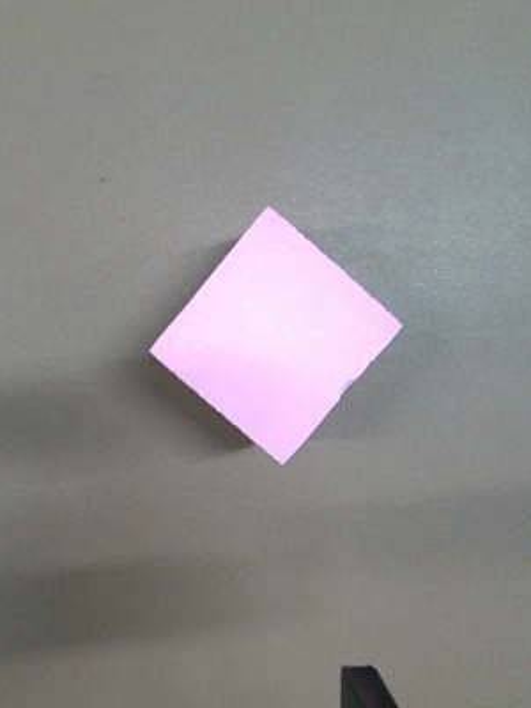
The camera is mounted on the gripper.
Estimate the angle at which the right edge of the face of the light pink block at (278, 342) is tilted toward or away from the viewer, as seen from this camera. 7° away
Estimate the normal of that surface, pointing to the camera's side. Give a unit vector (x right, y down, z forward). [0.10, 0.01, -0.99]
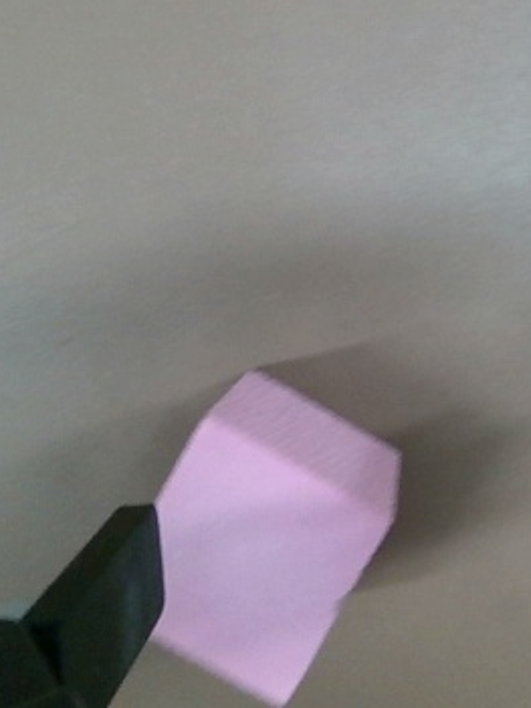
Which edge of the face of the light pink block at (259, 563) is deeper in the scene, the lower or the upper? lower
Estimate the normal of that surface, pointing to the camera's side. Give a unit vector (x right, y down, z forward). [-0.19, 0.18, -0.97]
